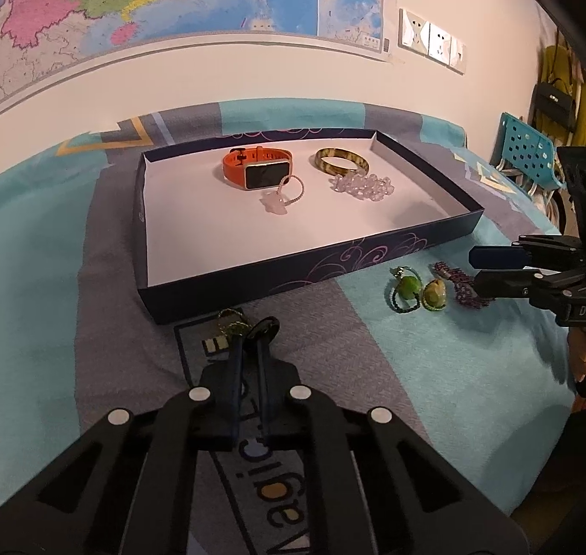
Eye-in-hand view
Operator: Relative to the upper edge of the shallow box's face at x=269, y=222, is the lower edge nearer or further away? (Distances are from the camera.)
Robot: Nearer.
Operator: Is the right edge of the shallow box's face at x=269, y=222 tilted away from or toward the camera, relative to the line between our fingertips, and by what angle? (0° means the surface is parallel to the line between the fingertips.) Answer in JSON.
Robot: {"direction": "toward", "degrees": 2}
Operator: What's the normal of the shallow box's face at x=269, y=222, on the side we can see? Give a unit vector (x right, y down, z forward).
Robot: (0.12, -0.62, -0.77)
